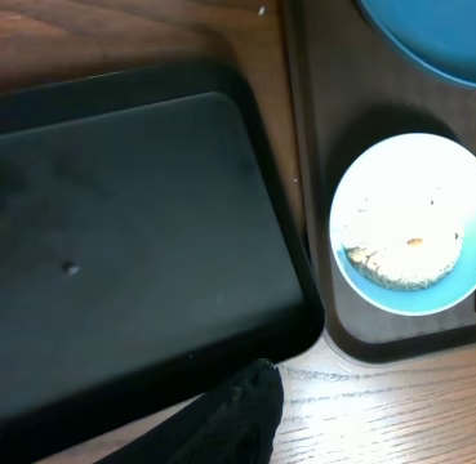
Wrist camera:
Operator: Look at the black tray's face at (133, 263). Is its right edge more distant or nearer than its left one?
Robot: Nearer.
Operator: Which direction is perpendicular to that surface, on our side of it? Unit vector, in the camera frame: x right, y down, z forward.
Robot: [-0.07, 0.07, -1.00]
